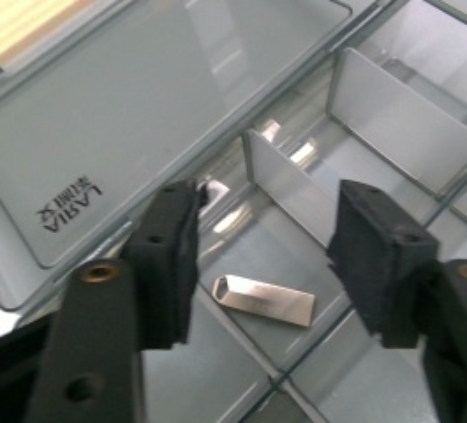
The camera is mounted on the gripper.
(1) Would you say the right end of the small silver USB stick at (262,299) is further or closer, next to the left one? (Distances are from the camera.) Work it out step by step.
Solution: Ends: right (313,312); left (213,286)
Axis, left to right (right, down, forward): [0.94, 0.19, -0.27]
Result: Closer
